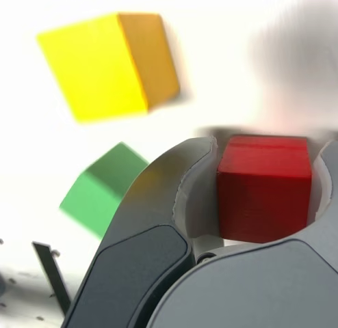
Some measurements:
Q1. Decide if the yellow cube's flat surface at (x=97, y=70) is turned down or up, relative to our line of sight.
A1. down

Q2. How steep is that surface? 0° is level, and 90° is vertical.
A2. 1°

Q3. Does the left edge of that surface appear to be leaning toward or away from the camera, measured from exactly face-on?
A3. away from the camera

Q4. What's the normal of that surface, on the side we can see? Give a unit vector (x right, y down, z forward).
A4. [-0.35, 0.48, -0.80]

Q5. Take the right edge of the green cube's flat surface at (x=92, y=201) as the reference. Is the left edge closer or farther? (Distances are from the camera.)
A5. farther

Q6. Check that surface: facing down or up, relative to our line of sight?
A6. down

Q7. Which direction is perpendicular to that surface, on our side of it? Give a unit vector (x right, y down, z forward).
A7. [-0.36, 0.47, -0.81]

